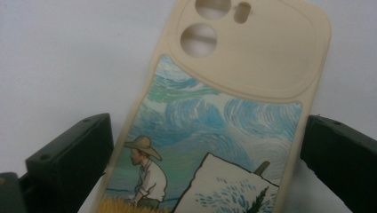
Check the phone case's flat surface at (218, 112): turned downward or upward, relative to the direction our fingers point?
Upward

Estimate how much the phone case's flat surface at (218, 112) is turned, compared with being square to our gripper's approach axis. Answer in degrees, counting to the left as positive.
2

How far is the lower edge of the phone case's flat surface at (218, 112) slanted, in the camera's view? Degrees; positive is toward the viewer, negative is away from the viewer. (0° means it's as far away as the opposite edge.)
7

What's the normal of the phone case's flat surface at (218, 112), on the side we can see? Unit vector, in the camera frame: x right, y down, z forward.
(-0.02, -0.14, -0.99)

